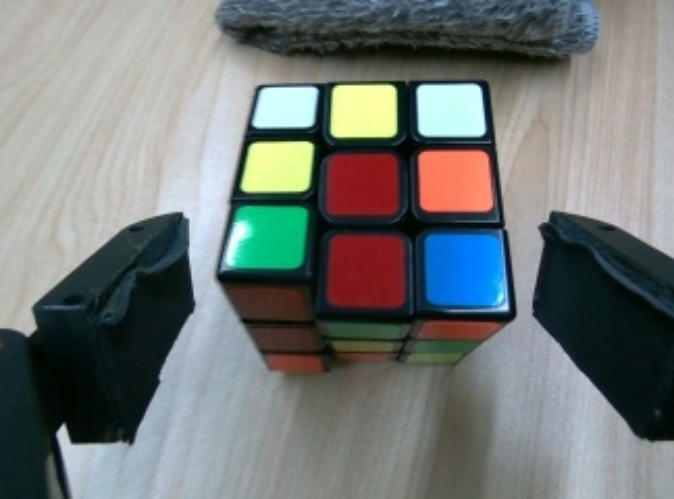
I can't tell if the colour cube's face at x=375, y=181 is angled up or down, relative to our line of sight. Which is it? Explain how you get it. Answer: Normal (right, down, forward): (-0.03, -0.42, -0.90)
Result: up
